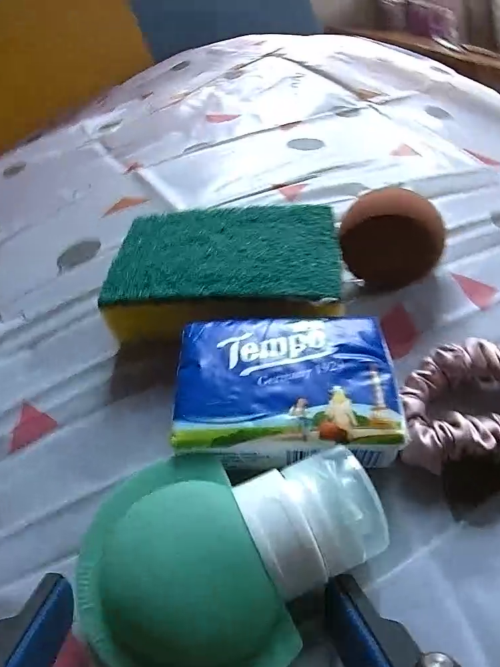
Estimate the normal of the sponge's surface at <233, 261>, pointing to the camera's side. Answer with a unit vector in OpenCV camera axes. x=-0.10, y=-0.66, z=-0.75
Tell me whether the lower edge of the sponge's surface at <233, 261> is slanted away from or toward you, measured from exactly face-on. Toward me.
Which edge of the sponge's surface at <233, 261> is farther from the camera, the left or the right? The left edge.
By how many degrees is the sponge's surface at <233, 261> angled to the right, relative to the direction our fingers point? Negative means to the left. -16
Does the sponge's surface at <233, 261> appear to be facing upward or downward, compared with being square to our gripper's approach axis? Upward.
